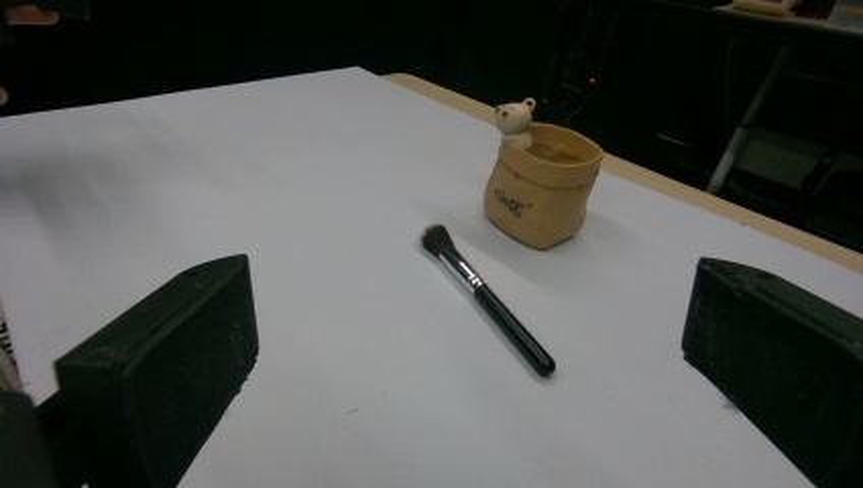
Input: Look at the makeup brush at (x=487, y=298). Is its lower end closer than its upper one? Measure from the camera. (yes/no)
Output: yes
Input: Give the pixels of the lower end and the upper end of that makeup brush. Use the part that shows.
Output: (x=551, y=372) and (x=427, y=229)
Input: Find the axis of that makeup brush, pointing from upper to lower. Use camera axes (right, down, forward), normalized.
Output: [0.47, 0.55, -0.69]
